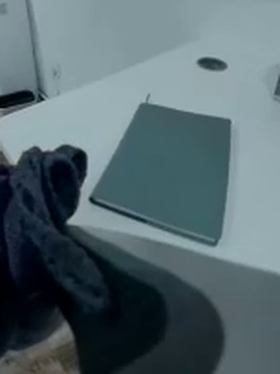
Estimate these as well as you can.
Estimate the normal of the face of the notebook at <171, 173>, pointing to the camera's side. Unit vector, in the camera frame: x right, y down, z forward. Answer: x=0.14, y=-0.65, z=-0.75
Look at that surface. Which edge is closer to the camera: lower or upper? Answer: Lower.
